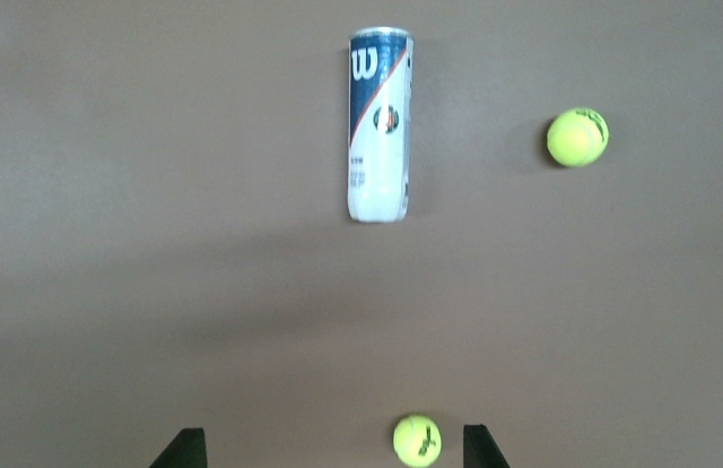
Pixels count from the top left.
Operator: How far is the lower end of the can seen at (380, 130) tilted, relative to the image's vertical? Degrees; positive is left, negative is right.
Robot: 1
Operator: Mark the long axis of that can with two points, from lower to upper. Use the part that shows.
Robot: (379, 222) and (381, 27)
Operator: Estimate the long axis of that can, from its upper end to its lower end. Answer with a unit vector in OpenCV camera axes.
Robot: x=0.00, y=0.98, z=0.20
